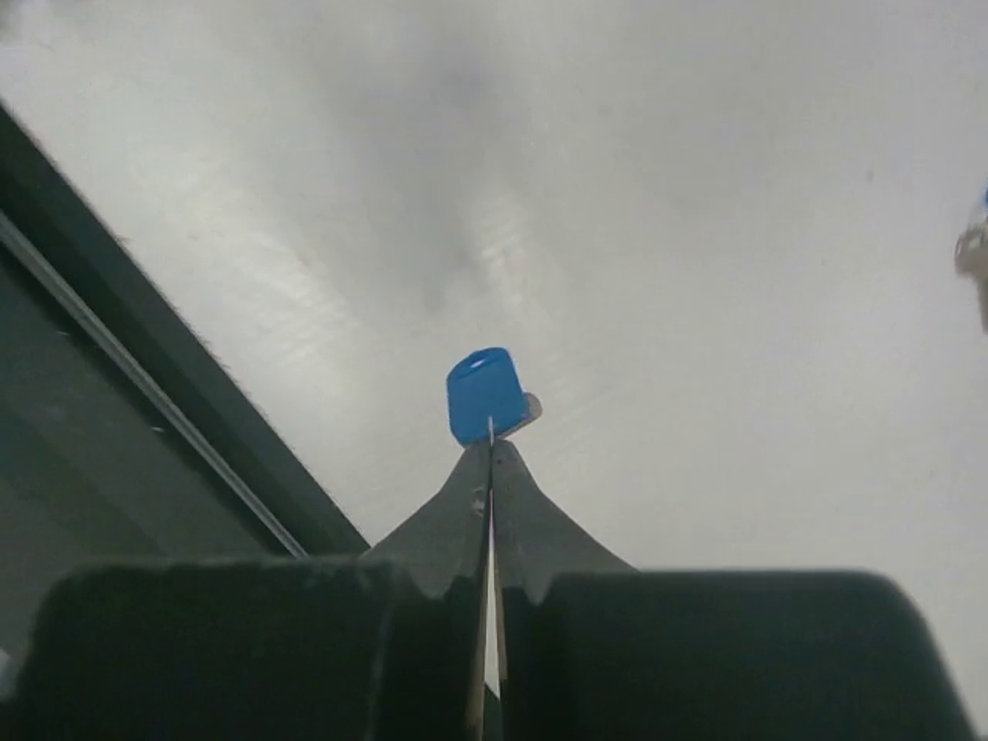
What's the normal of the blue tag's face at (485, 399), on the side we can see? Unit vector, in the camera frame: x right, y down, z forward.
x=-0.46, y=-0.40, z=-0.79

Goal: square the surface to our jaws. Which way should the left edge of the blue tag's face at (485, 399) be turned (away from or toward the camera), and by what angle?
Turn it toward the camera by 27 degrees

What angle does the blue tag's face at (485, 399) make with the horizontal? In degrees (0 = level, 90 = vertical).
60 degrees

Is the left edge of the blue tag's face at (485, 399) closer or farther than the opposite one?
Farther

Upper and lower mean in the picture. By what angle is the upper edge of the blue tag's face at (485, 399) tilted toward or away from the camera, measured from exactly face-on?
Away by 24 degrees

